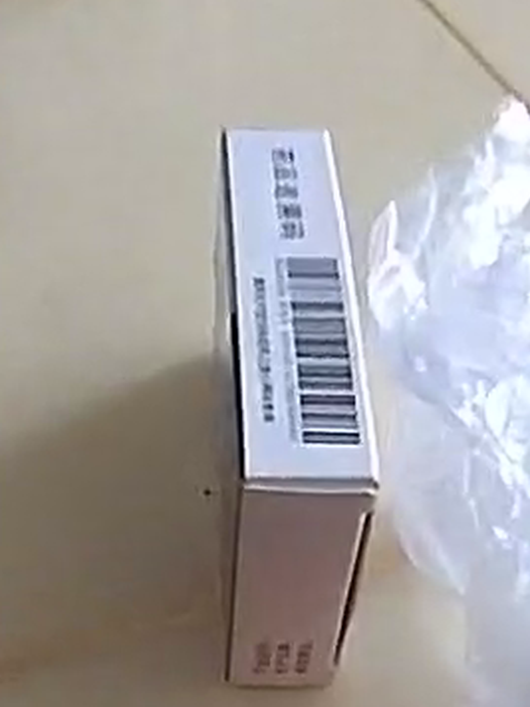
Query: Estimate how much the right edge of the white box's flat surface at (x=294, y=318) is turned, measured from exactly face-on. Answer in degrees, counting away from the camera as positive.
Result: 6
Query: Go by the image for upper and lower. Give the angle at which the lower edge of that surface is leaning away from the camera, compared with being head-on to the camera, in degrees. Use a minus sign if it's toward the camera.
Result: -45
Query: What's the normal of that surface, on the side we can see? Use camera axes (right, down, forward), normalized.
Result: x=0.05, y=-0.68, z=-0.73
